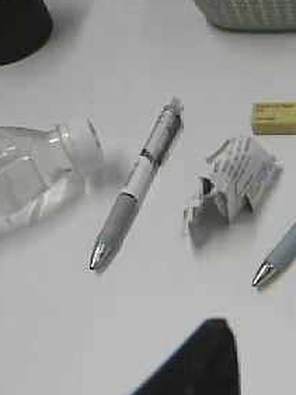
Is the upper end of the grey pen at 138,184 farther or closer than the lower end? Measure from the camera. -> Farther.
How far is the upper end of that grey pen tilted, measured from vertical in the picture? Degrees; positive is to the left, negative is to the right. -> -27
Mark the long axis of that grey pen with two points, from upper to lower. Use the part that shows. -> 180,100 and 94,270
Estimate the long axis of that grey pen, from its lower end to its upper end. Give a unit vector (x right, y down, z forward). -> [0.36, -0.77, 0.53]
